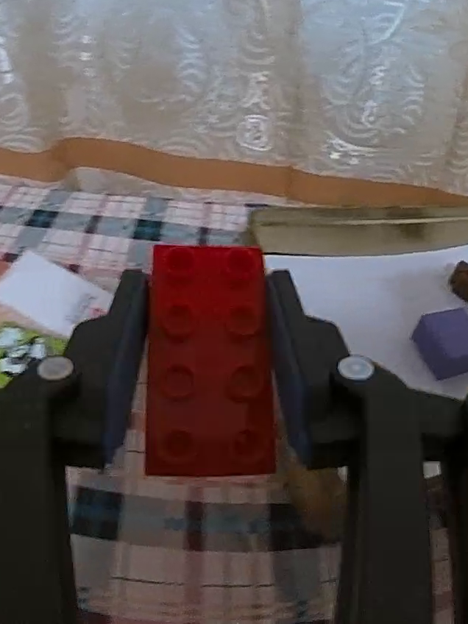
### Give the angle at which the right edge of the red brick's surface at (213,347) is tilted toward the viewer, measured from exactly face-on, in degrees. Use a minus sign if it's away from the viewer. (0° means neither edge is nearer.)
-3

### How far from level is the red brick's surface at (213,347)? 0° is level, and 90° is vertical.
23 deg

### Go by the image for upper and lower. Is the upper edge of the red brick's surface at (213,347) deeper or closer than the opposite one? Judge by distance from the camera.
deeper

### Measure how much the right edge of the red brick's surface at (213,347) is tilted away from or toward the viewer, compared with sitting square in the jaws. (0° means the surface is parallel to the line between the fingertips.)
away from the viewer by 1 deg

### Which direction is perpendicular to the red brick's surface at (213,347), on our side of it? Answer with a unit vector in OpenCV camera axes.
[0.09, -0.37, -0.93]

